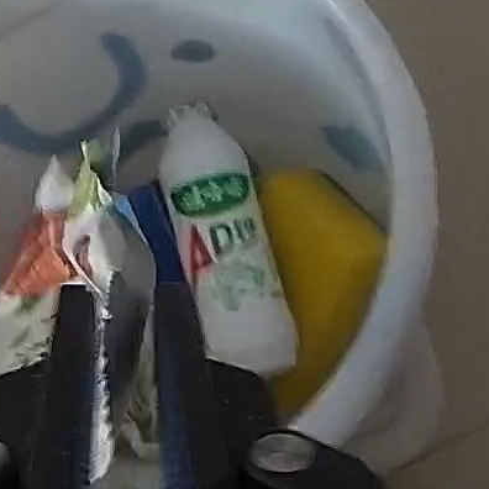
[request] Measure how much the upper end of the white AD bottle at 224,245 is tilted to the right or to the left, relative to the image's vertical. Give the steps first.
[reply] Ends: upper 183,107; lower 264,382
Result: 16 degrees left
